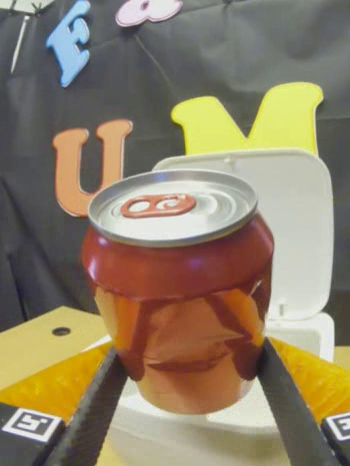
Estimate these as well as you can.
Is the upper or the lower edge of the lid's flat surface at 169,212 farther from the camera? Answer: Upper.
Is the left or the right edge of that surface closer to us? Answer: Right.
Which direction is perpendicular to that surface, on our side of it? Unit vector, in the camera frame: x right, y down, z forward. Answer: (-0.09, -0.81, -0.58)
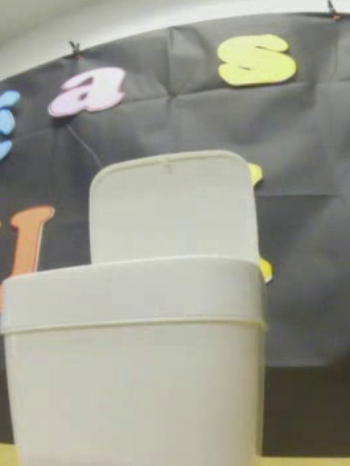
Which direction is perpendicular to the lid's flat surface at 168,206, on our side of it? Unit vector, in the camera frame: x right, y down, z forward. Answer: (-0.25, -0.27, -0.93)
